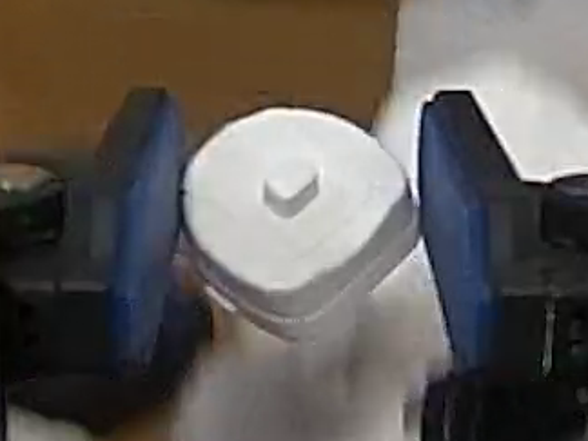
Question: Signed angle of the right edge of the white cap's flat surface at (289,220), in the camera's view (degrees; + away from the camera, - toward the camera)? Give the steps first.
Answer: Normal (right, down, forward): (-0.03, -0.46, -0.89)
Result: -2

